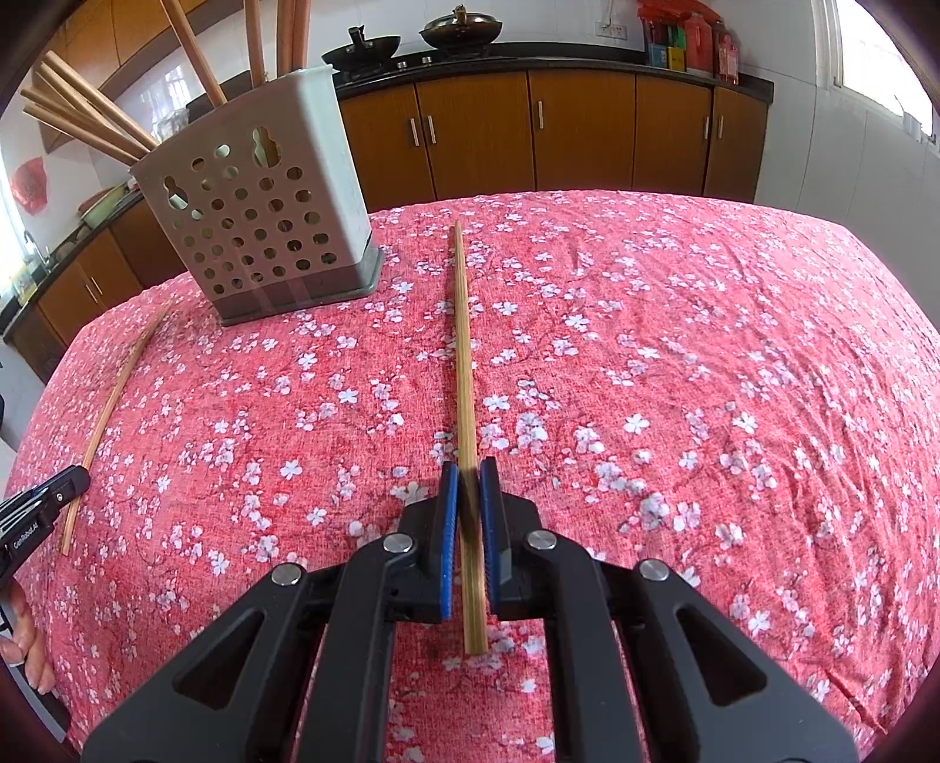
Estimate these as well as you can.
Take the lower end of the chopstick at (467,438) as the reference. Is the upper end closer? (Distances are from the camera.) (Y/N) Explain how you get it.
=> Ends: upper (458,219); lower (477,654)
Axis, lower to upper (right, down, forward): x=-0.04, y=-0.77, z=0.64
Result: N
